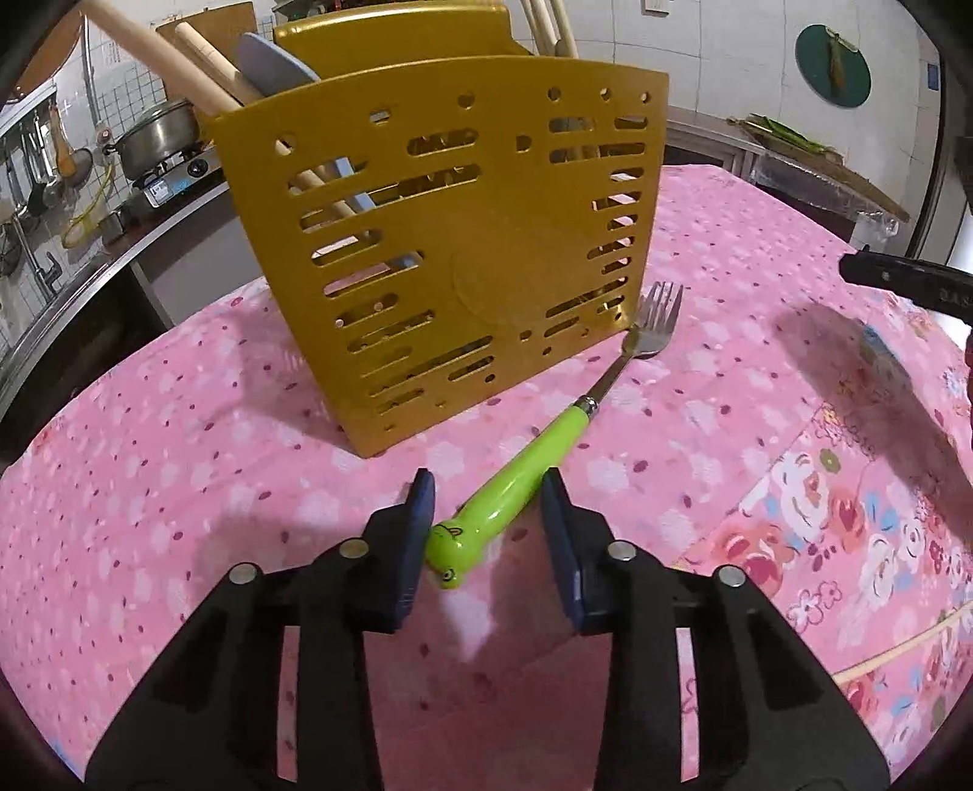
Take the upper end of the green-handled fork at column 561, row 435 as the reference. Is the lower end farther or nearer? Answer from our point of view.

nearer

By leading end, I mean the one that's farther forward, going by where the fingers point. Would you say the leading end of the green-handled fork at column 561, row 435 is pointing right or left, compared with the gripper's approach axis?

right

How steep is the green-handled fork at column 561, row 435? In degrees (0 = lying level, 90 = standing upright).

5°

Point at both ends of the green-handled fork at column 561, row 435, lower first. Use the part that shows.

column 427, row 572 and column 683, row 287

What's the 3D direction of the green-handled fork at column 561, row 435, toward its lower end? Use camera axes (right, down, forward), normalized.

(-0.66, 0.55, -0.52)

